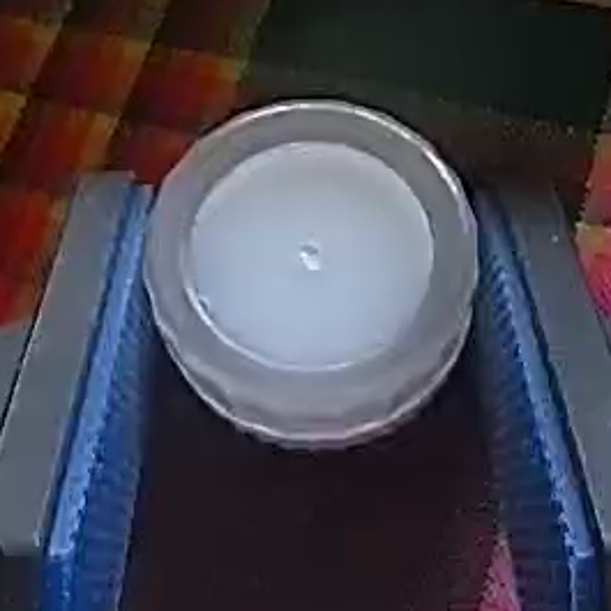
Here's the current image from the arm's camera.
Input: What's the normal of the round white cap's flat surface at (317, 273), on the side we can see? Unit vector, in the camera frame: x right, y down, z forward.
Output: x=-0.11, y=-0.26, z=-0.96
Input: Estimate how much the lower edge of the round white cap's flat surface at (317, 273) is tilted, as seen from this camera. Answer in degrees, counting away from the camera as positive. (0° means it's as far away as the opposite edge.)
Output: -17
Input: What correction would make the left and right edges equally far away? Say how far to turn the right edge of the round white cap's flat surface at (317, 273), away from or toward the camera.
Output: Turn it away from the camera by 6 degrees.
